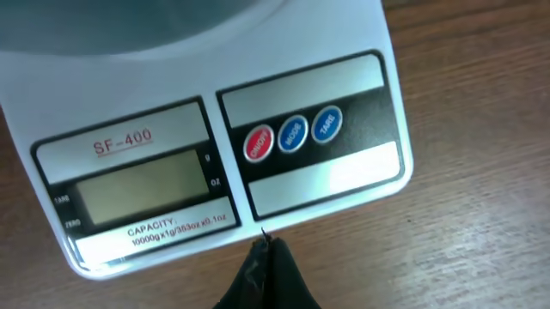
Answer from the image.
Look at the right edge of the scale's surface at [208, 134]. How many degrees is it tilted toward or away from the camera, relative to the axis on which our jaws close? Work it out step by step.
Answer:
Normal (right, down, forward): x=0.08, y=0.14, z=-0.99
Line between the fingertips: x=1.00, y=0.01, z=0.00
Result: 5° away from the camera
